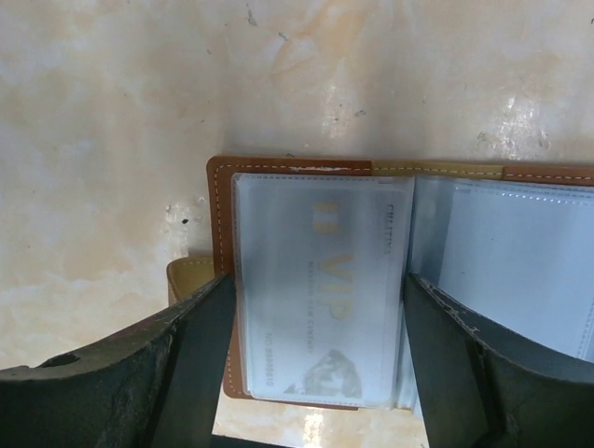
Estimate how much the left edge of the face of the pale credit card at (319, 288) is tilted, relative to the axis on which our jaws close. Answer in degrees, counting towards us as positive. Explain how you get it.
Normal (right, down, forward): (-0.17, 0.30, -0.94)
Line between the fingertips: (1.00, 0.01, -0.07)
Result: -6
